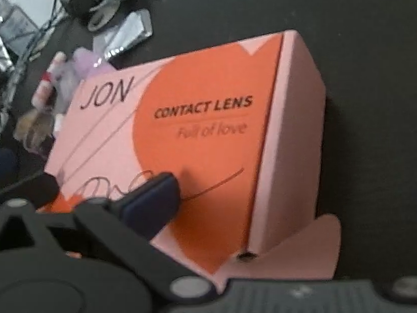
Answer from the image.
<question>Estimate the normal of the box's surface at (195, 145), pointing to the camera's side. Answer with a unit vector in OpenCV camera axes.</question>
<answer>[-0.54, -0.43, -0.72]</answer>
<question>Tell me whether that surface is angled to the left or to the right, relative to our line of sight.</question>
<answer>left</answer>
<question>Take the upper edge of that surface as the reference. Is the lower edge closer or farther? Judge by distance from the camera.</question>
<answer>closer</answer>
